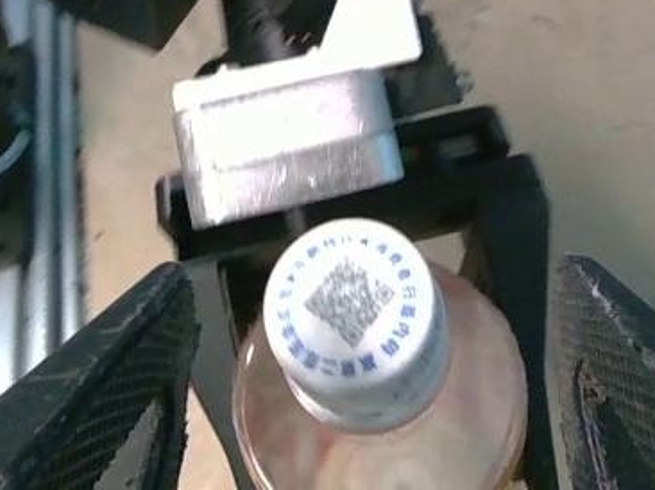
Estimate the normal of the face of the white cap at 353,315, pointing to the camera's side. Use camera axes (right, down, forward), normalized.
[-0.08, -0.29, -0.95]
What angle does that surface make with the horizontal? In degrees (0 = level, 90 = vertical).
11 deg
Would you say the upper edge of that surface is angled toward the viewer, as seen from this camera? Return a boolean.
false
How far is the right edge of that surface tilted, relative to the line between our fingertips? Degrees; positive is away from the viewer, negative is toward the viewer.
-1
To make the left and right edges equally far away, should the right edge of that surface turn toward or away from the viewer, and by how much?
turn it away from the viewer by 3 deg
